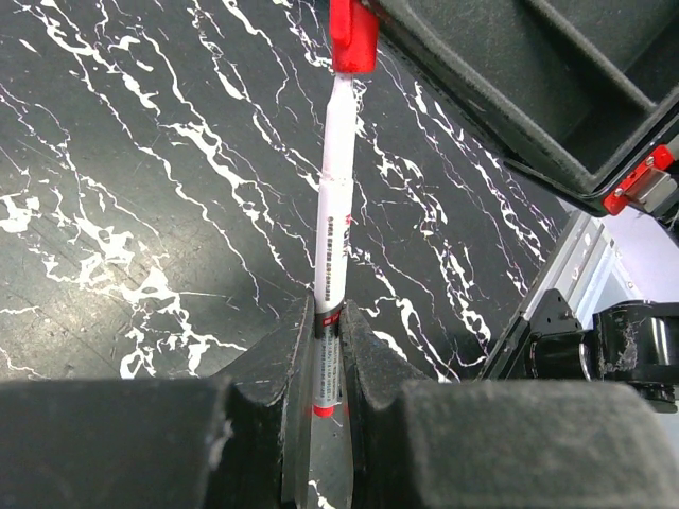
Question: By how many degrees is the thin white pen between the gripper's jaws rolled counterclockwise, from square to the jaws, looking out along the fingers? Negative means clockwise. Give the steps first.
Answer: Ends: upper [344, 73]; lower [322, 416]
Axis, lower to upper (right, down, forward): [0.06, -0.89, -0.45]
Fingers: [0.00, -0.76, 0.65]
Result: -4

